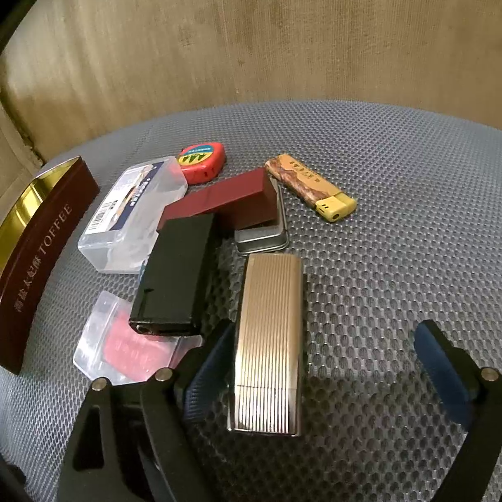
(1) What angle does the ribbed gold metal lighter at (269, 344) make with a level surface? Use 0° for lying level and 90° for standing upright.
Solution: 1 degree
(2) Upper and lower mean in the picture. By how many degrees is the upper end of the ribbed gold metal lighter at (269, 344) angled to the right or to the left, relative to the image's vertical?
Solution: to the right by 5 degrees
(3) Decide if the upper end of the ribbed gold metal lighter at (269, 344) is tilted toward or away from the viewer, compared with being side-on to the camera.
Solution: away from the viewer
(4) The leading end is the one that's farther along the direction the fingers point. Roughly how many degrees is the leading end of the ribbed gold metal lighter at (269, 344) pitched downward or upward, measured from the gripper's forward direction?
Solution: upward by 39 degrees
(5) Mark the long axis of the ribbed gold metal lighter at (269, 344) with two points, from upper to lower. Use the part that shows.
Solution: (279, 253) and (264, 433)
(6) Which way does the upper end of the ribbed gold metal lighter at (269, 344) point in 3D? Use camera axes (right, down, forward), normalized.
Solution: x=0.18, y=-0.81, z=0.55
